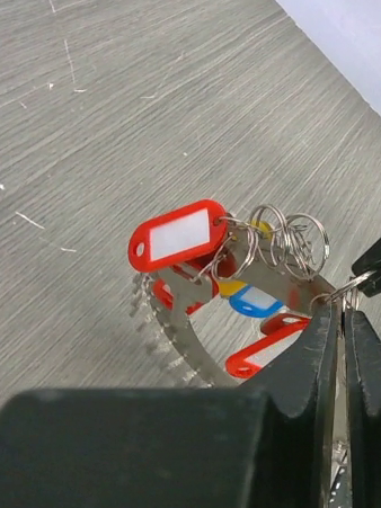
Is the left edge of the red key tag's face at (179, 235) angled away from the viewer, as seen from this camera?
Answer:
Yes
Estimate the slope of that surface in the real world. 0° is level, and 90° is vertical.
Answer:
58°
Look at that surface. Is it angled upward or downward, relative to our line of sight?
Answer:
Upward
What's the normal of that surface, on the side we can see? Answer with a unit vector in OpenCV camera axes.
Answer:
x=-0.61, y=-0.33, z=-0.72
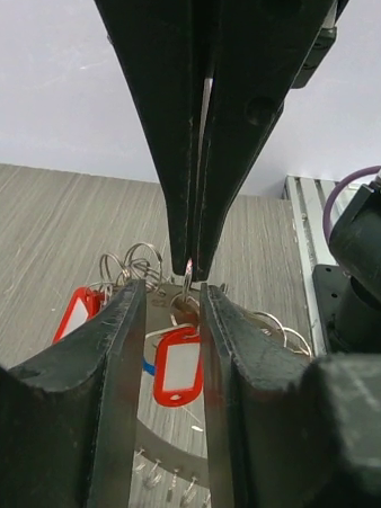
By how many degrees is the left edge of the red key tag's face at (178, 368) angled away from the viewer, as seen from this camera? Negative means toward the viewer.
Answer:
-13
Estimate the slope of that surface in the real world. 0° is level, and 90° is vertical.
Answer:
76°
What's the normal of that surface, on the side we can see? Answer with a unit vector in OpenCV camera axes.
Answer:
x=0.20, y=0.42, z=-0.88
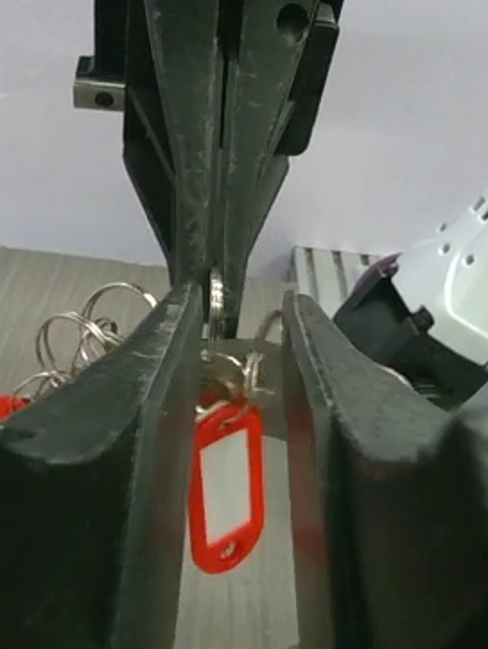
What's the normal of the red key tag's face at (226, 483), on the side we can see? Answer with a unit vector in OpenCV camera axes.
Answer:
x=0.31, y=-0.30, z=-0.90
